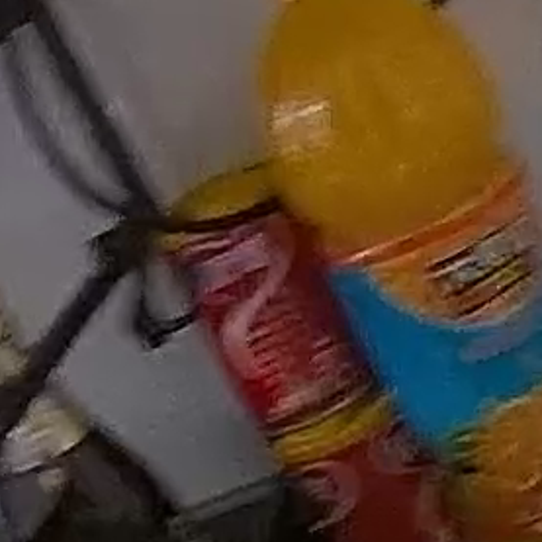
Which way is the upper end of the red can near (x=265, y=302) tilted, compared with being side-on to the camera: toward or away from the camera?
toward
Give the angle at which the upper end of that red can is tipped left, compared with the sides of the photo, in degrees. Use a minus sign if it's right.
25
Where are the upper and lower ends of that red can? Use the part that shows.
(x=210, y=178) and (x=323, y=426)
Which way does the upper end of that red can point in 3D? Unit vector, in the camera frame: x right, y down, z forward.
(-0.42, -0.88, -0.25)
